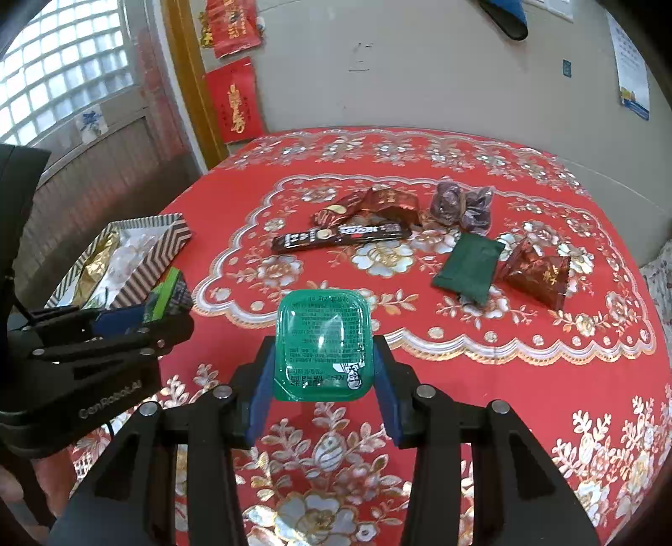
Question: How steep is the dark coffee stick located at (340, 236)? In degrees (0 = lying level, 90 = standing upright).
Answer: 1 degree

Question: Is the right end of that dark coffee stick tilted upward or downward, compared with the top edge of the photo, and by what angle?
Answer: 7 degrees upward

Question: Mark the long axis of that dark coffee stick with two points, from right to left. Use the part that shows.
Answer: (410, 228) and (271, 246)

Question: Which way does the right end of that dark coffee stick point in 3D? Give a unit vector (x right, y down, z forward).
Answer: x=0.99, y=-0.12, z=-0.01

